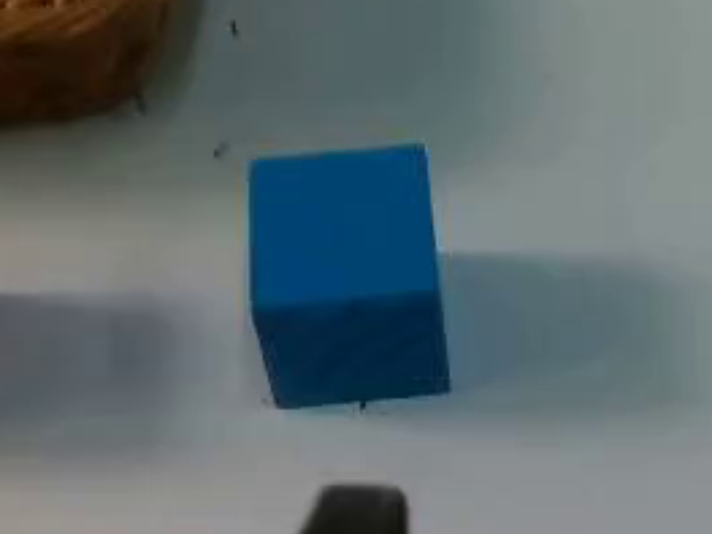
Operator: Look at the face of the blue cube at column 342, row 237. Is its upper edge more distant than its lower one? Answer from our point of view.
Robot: Yes
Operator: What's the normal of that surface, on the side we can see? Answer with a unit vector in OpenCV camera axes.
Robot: x=-0.11, y=-0.60, z=-0.80
